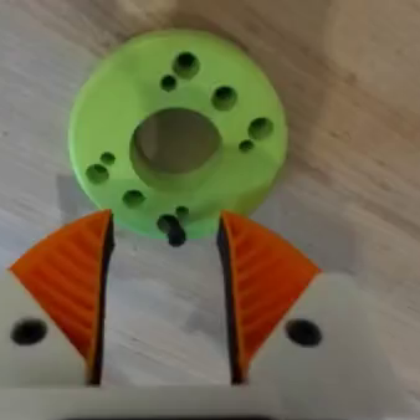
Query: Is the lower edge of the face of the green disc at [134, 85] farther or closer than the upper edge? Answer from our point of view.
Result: farther
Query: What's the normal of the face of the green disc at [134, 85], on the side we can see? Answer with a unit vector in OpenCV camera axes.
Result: [0.09, 0.52, -0.85]
